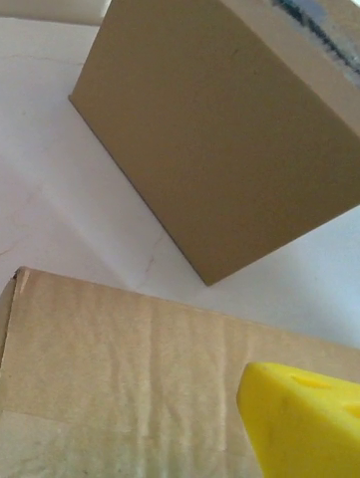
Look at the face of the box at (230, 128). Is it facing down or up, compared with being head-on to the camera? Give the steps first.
Normal (right, down, forward): [-0.61, 0.38, -0.69]
Result: Down
